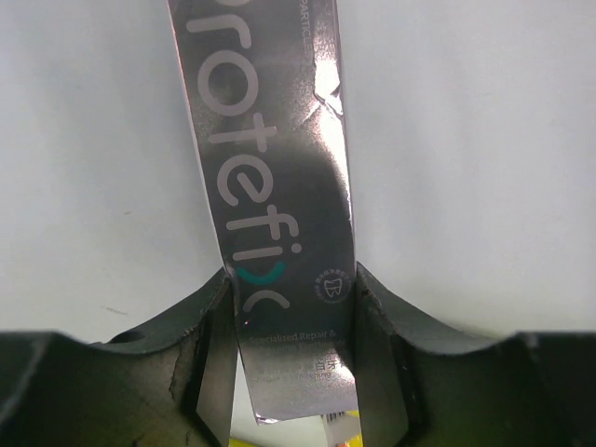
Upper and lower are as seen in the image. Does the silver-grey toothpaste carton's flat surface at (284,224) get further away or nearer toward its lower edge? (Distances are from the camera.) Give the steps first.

Normal (right, down, forward): (0.06, 0.28, -0.96)
Result: further away

